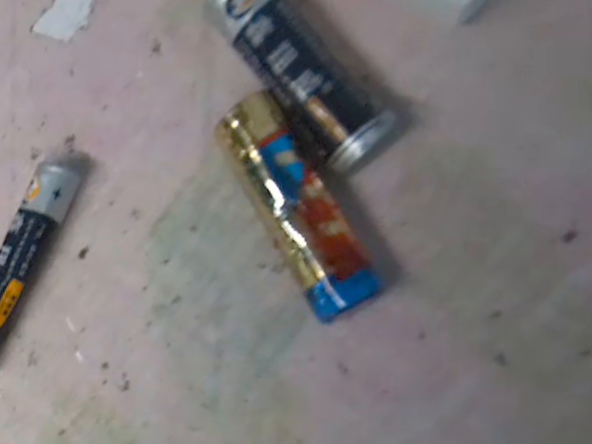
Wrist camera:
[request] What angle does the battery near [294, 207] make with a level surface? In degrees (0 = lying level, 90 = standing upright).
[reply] 1°.
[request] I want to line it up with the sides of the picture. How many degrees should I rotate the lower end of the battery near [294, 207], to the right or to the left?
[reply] Turn it left by 31°.
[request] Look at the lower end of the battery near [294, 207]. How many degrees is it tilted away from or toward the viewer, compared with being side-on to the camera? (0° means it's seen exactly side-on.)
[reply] Toward by 15°.
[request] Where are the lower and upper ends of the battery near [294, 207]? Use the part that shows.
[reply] [354, 307] and [234, 106]
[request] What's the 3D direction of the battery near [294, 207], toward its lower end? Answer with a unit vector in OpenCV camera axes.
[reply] x=0.52, y=0.82, z=-0.24
